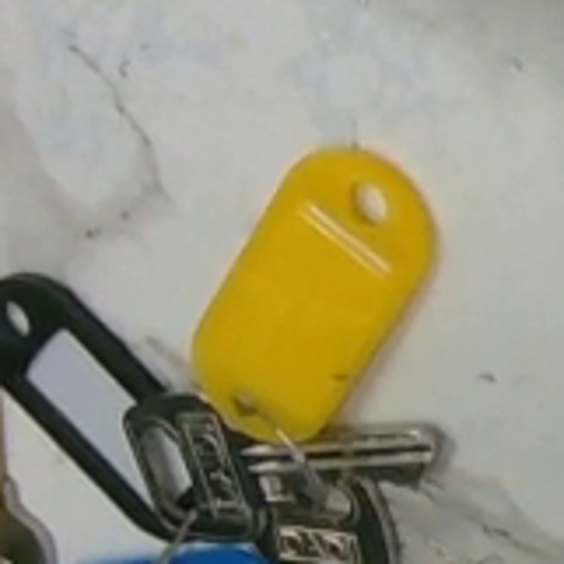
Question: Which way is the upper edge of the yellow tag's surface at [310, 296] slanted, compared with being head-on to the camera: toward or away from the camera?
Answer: Toward.

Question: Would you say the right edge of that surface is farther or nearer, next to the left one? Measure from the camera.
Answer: Nearer.

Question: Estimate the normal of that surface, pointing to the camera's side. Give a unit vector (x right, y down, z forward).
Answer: x=-0.57, y=0.29, z=-0.77

